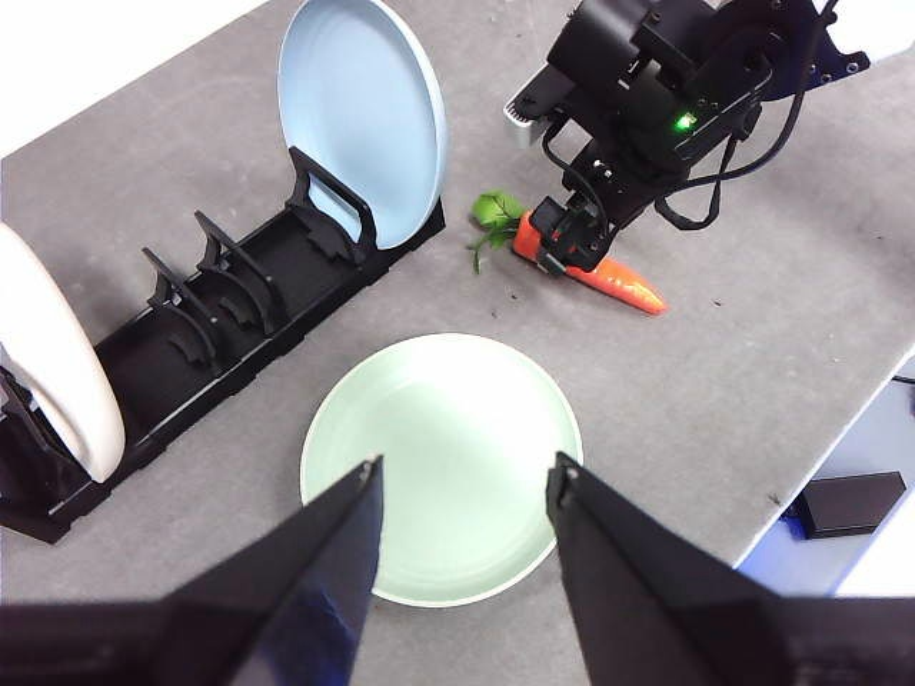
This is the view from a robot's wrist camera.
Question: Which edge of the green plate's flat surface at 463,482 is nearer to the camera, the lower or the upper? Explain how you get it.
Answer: Normal (right, down, forward): (-0.11, -0.50, -0.86)
Result: the lower edge

